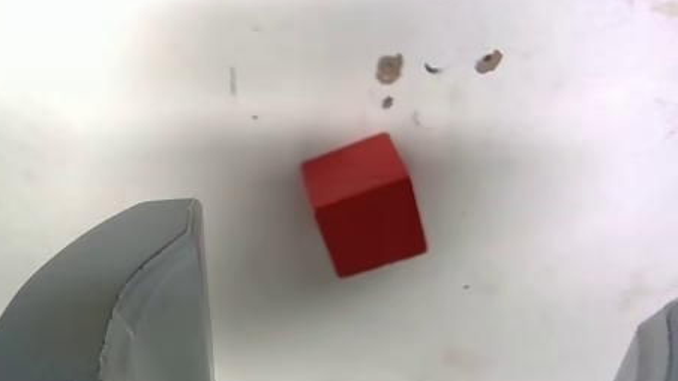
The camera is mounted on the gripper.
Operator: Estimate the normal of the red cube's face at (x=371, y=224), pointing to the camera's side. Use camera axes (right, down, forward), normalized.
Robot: x=0.15, y=0.53, z=-0.83
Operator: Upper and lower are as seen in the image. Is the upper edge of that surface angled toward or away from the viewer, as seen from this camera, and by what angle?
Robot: 36 deg toward the viewer
